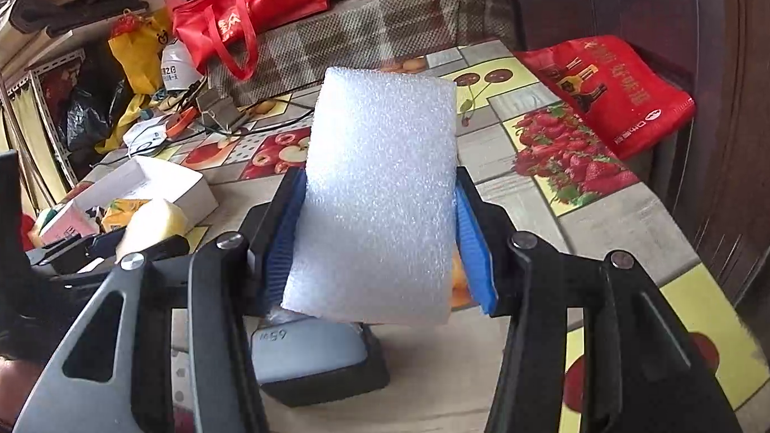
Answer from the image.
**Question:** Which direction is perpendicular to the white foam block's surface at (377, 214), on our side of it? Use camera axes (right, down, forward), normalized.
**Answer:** x=-0.01, y=-0.21, z=-0.98

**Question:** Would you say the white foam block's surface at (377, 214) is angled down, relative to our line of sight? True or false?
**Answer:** False

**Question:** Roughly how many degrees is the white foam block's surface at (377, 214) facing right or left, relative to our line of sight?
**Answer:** Left by 2 degrees

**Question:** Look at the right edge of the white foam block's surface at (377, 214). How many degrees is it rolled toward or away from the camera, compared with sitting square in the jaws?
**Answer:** Toward the camera by 2 degrees

